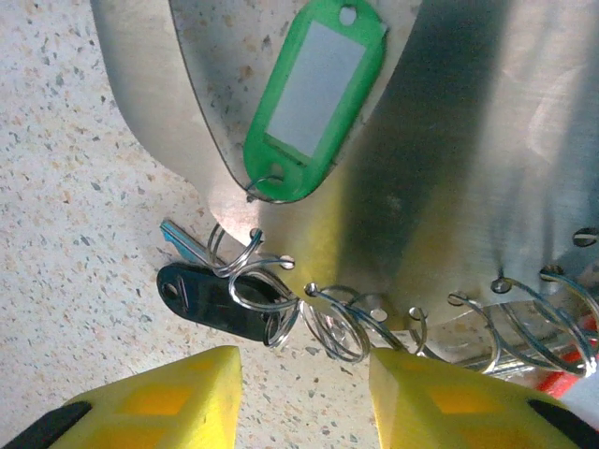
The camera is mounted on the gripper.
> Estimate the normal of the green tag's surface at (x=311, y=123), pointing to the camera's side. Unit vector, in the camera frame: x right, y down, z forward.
[-0.40, 0.28, -0.87]
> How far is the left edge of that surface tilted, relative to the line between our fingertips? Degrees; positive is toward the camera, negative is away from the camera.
-23
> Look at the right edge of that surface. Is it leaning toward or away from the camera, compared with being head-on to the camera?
toward
